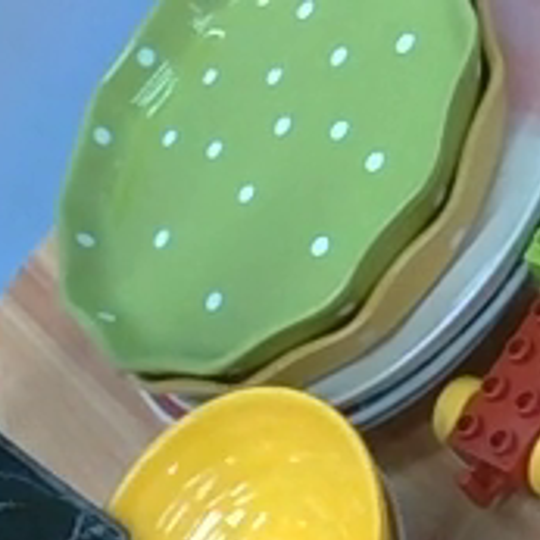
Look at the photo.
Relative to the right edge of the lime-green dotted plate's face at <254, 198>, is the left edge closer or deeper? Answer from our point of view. deeper
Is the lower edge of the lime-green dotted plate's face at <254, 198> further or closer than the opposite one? closer
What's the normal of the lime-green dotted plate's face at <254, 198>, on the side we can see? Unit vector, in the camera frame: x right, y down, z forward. (-0.61, -0.48, -0.63)
